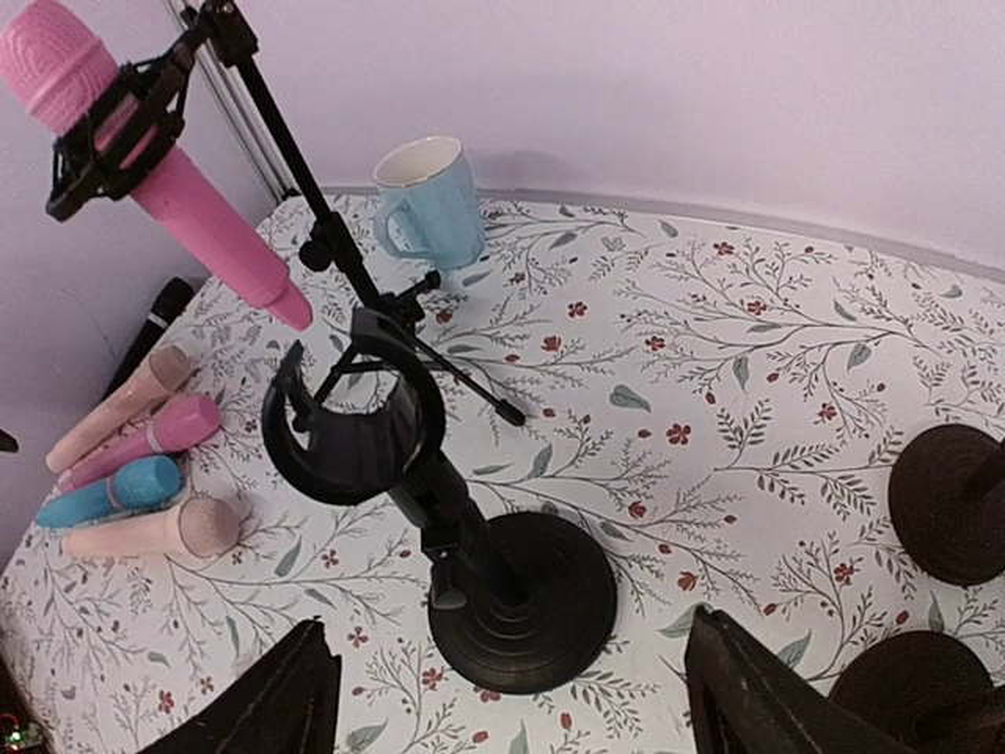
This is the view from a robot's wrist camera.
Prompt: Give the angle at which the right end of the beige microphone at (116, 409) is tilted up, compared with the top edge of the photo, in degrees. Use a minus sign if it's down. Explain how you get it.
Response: Ends: right (186, 355); left (49, 467)
Result: 39

